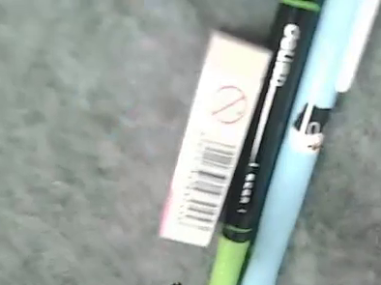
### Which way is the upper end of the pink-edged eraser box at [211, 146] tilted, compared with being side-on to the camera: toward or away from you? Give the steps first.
Ends: upper [242, 39]; lower [183, 243]
Axis, lower to upper (right, down, forward): [0.26, -0.93, -0.26]
Result: Toward.

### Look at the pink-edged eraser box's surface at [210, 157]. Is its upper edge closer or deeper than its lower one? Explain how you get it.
Normal (right, down, forward): [-0.04, 0.25, -0.97]
Result: Closer.

